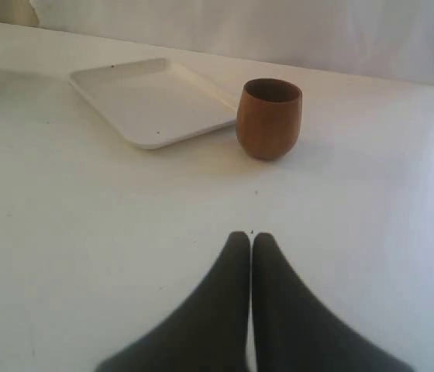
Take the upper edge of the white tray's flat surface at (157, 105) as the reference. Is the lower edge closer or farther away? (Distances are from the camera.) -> Closer
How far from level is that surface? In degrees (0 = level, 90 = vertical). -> 0°
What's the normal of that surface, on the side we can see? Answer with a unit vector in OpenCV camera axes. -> x=0.04, y=-0.78, z=-0.62
